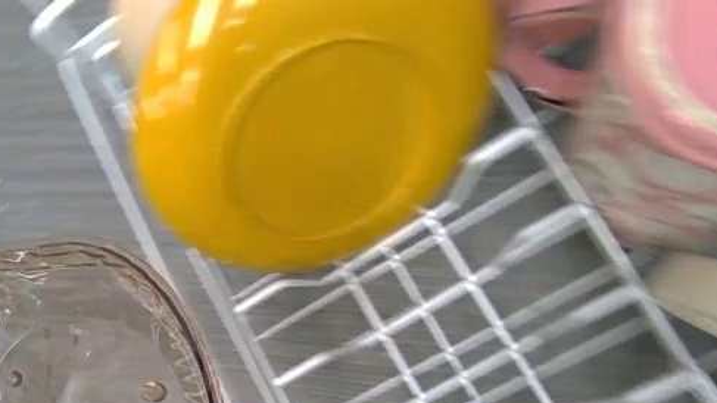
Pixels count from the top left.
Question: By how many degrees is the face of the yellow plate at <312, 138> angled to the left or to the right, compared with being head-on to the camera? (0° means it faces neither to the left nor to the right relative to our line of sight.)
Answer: Right by 20 degrees

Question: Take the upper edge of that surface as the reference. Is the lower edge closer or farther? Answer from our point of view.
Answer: Farther

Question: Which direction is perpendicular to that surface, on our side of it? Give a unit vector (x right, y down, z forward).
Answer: [0.34, 0.56, -0.76]

